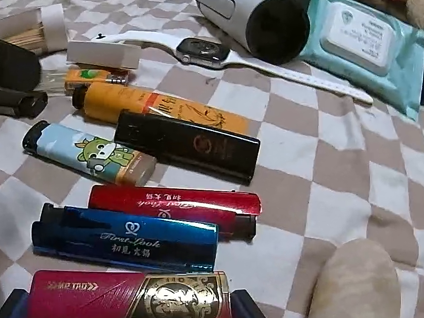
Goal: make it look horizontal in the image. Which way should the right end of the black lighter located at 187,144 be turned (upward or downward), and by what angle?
turn it 17 degrees upward
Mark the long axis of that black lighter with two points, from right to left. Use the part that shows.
256,166 and 116,125
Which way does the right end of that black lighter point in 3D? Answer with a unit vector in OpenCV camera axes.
[0.95, 0.29, -0.05]
